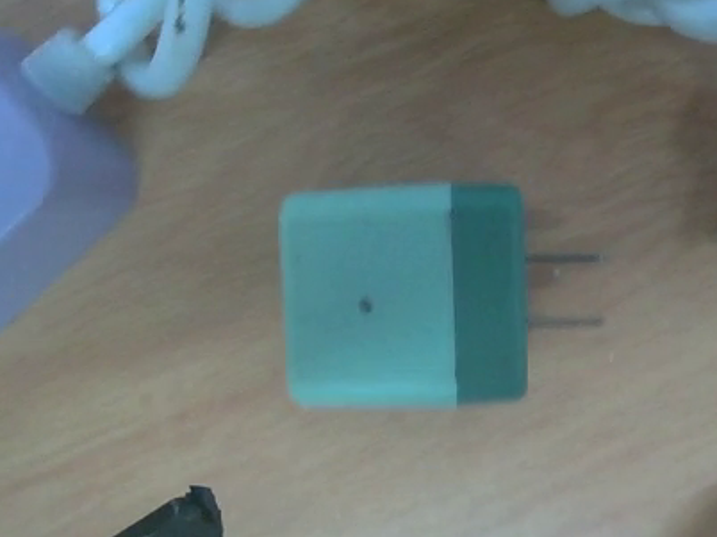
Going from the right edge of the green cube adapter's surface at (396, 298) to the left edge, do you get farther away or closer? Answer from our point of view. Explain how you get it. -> Normal (right, down, forward): x=-0.21, y=-0.02, z=-0.98
Result: Farther away.
